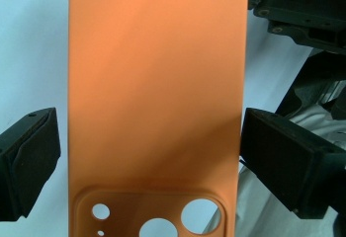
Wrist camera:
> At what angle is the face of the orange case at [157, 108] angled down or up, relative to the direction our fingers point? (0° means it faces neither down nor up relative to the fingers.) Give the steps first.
Normal (right, down, forward): [0.17, 0.08, -0.98]
Fingers: [-0.16, -0.30, 0.94]
Result: 13° up
